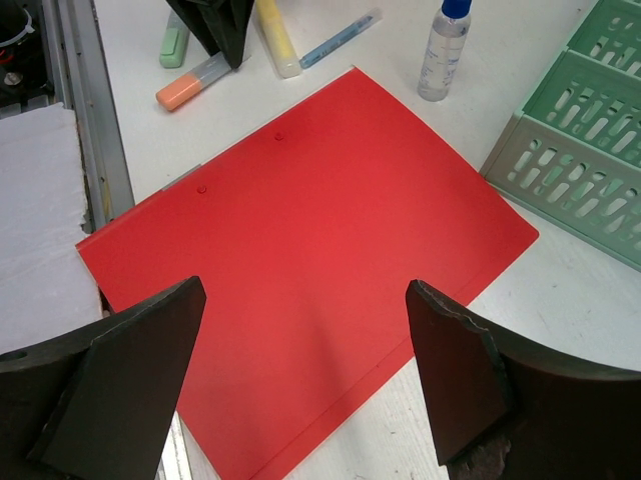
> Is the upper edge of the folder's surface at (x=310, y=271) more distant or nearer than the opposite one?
More distant
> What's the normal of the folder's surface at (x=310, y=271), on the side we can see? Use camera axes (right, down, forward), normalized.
x=0.00, y=-0.38, z=-0.92
